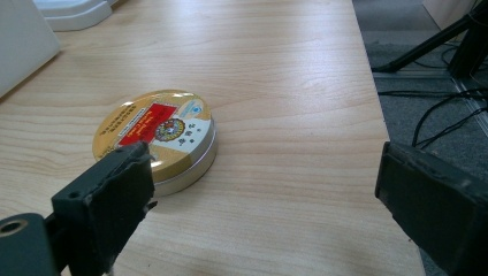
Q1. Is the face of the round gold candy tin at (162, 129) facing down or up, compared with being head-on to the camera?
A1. Up.

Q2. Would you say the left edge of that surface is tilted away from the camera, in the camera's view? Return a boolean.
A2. True

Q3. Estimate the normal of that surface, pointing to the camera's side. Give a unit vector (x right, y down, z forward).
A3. x=-0.11, y=-0.67, z=-0.73

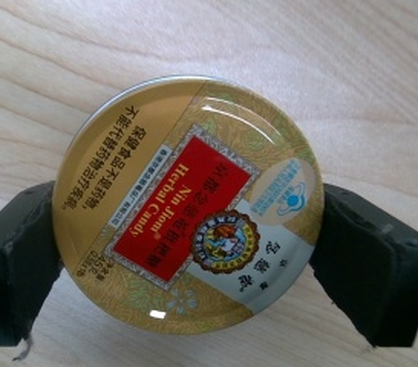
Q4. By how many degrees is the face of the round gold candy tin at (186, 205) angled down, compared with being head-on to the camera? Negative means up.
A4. 16

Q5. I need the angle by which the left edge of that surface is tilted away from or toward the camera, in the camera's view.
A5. Toward by 5°.

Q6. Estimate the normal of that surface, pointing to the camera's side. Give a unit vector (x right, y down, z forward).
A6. x=0.14, y=0.21, z=-0.97

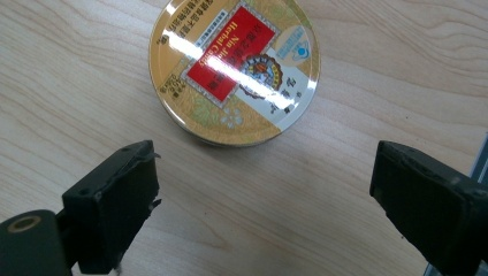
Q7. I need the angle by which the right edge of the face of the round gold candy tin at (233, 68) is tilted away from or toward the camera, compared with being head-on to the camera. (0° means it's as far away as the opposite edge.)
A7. Away by 4°.

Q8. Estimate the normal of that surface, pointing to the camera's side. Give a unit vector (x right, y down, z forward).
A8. x=0.10, y=-0.02, z=-0.99

